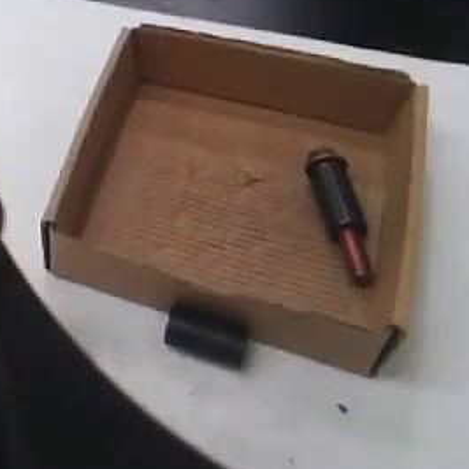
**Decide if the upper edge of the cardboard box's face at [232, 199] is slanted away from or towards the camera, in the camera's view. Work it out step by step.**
Normal (right, down, forward): x=0.14, y=-0.60, z=-0.79
Result: Away.

